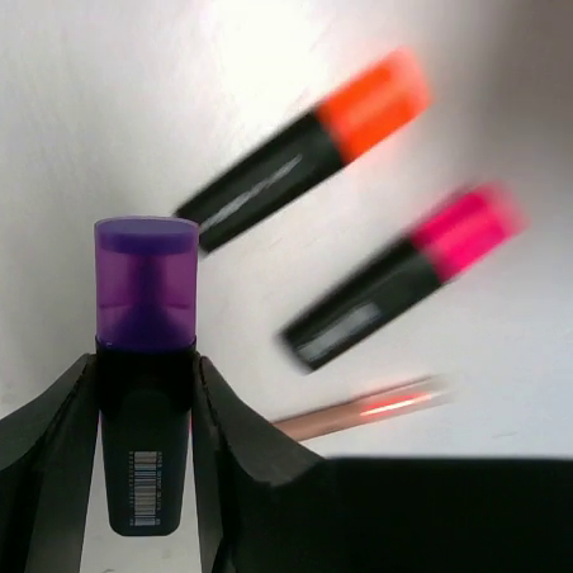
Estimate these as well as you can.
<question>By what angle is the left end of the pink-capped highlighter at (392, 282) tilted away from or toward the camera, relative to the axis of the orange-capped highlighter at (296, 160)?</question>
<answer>Away by 2°.</answer>
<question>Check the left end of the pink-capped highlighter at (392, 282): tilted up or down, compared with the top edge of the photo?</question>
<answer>Down.</answer>
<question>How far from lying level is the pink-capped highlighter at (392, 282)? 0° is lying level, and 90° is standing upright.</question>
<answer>1°.</answer>
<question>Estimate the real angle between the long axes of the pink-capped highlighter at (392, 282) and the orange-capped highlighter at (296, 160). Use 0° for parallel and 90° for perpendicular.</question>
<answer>5°.</answer>
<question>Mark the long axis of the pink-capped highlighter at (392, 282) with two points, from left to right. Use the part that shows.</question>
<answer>(295, 356) and (506, 195)</answer>
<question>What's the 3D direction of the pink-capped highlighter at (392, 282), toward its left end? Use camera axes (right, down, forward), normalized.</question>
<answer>(-0.77, 0.63, 0.03)</answer>
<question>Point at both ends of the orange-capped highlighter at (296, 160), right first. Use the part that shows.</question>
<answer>(419, 68) and (193, 237)</answer>
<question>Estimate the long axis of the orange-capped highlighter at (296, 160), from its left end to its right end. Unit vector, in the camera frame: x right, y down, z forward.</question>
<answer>(0.82, -0.57, -0.01)</answer>
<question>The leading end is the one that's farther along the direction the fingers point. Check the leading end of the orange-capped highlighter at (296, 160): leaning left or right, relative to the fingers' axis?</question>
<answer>Right.</answer>
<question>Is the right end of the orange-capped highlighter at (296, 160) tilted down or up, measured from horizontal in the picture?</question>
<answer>Up.</answer>
